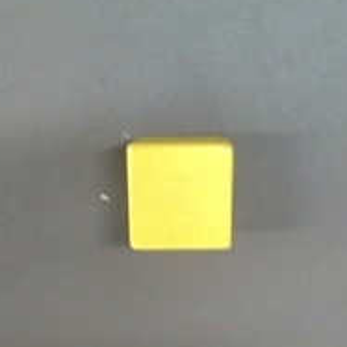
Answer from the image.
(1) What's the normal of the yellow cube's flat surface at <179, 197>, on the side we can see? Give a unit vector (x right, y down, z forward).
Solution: [-0.06, 0.08, -1.00]
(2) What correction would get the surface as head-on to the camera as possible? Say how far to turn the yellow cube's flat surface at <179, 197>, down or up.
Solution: turn it 6° up
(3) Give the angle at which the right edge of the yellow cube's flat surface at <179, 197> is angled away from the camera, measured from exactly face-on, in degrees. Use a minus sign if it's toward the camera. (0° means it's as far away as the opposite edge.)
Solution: -3
